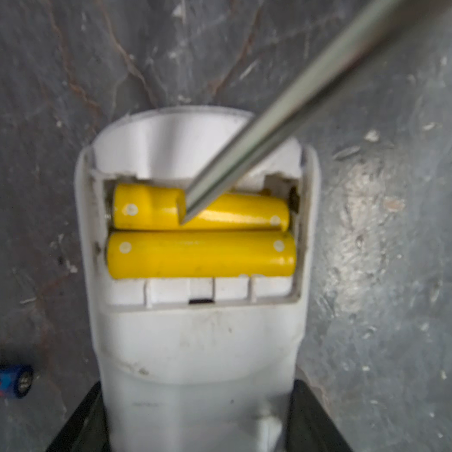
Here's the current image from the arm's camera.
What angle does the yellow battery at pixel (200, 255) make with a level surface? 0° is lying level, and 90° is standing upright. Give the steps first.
Ends: right (295, 254); left (106, 255)
Axis, left to right (right, down, forward): x=0.99, y=0.00, z=0.14
Up: x=0.05, y=0.25, z=-0.97
Result: 5 degrees
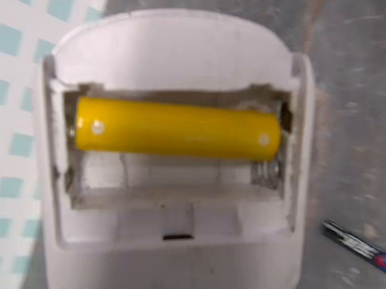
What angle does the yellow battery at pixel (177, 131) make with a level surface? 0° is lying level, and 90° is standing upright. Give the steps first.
Ends: right (280, 139); left (75, 123)
Axis, left to right (right, down, forward): x=0.98, y=0.07, z=0.20
Up: x=-0.65, y=-0.15, z=-0.74
Result: 53 degrees
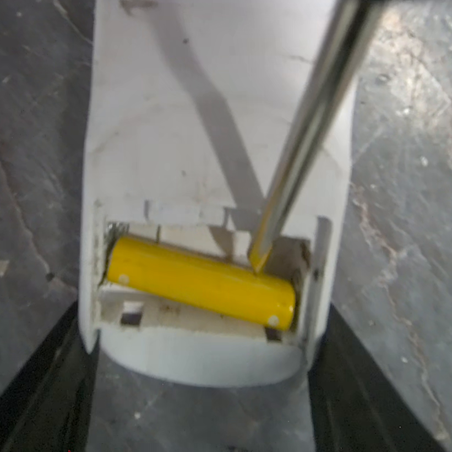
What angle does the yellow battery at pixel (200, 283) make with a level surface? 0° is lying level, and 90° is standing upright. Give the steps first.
Ends: right (294, 308); left (109, 258)
Axis, left to right (right, down, forward): x=0.97, y=0.23, z=0.10
Up: x=0.08, y=0.39, z=-0.92
Result: 4 degrees
